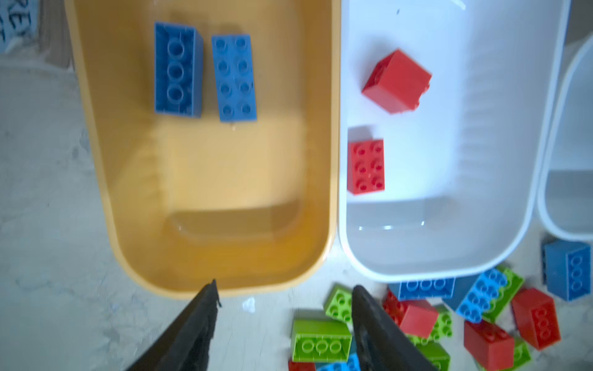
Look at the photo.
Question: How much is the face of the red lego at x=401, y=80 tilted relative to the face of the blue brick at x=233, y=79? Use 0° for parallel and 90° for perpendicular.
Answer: 2 degrees

